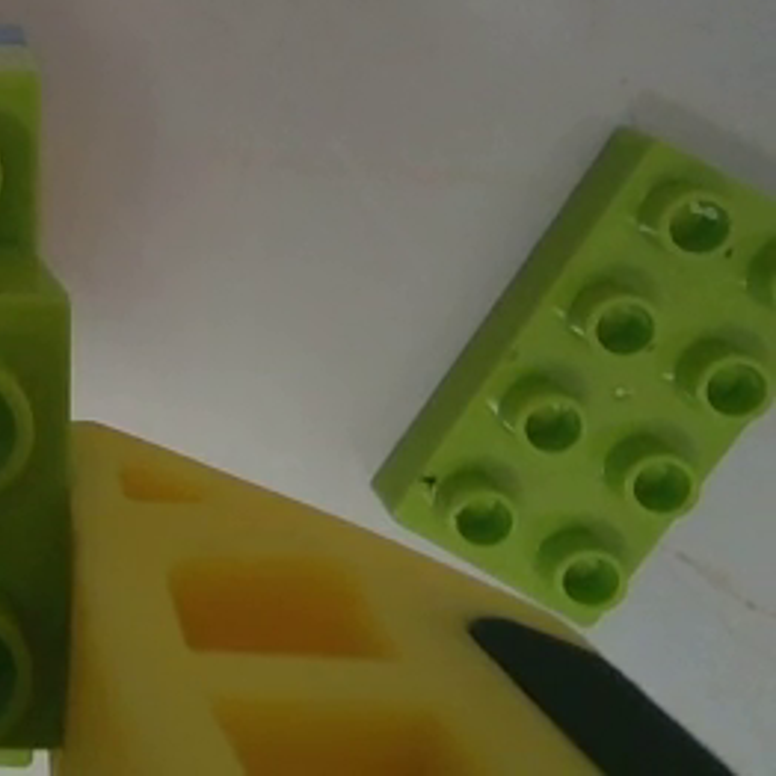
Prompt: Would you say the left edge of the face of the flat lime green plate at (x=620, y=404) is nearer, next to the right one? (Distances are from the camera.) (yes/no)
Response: yes

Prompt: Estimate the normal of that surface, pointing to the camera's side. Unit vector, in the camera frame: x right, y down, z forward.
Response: x=0.24, y=0.34, z=-0.91

